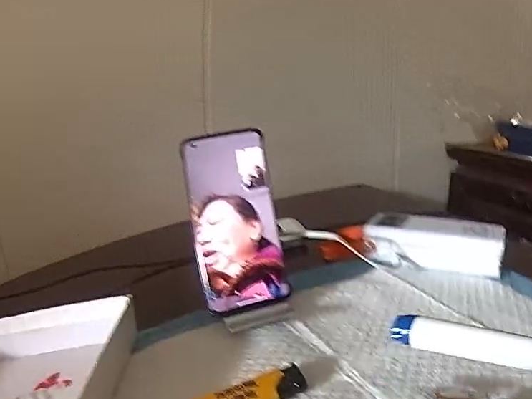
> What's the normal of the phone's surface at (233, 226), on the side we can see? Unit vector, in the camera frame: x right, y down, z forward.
x=0.18, y=-0.26, z=-0.95
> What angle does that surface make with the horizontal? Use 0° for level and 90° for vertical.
64 degrees
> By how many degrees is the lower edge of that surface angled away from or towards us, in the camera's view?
12 degrees towards us
